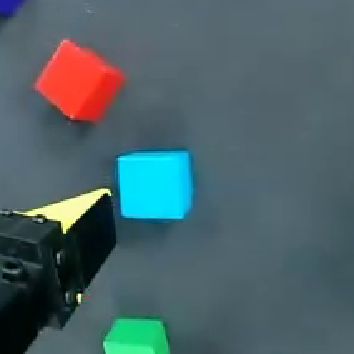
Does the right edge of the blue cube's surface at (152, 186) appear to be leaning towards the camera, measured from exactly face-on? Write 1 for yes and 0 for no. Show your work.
Normal (right, down, forward): x=-0.19, y=0.14, z=-0.97
Result: 1
